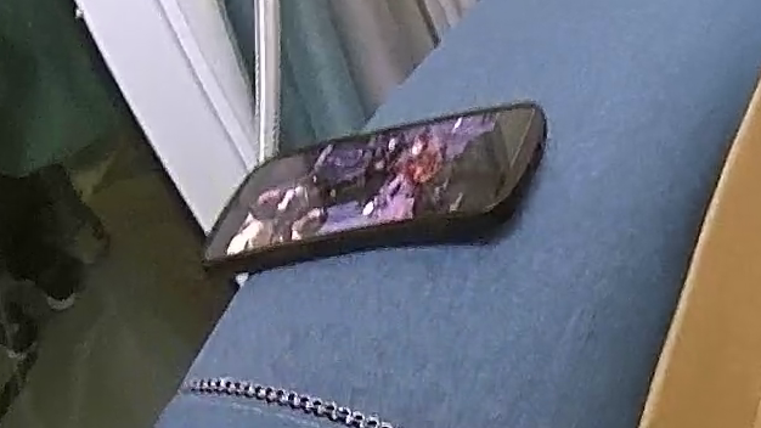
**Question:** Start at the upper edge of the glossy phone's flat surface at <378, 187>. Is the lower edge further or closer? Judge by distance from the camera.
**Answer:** closer

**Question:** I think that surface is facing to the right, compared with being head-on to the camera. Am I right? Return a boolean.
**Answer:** false

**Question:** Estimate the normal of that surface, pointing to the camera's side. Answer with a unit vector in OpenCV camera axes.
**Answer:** (-0.40, -0.75, -0.52)

